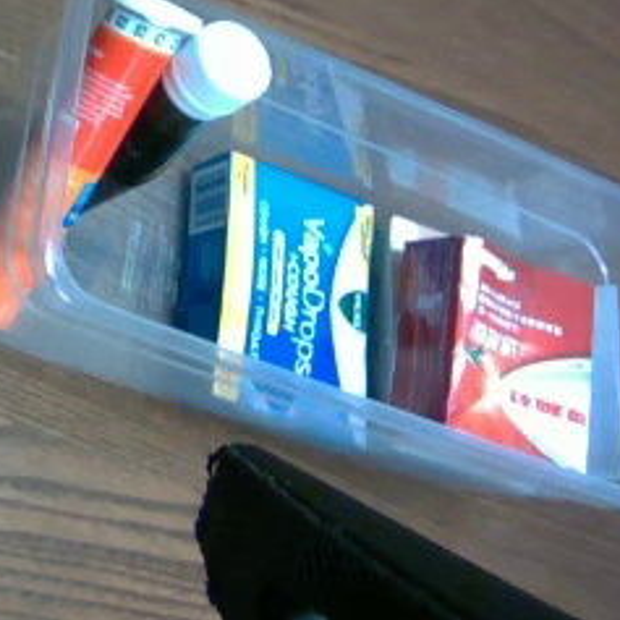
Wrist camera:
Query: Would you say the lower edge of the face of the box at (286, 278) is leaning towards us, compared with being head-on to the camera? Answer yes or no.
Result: Yes
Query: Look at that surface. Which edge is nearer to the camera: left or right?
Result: Left
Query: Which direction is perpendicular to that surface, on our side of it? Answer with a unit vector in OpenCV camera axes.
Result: x=0.71, y=-0.18, z=-0.68
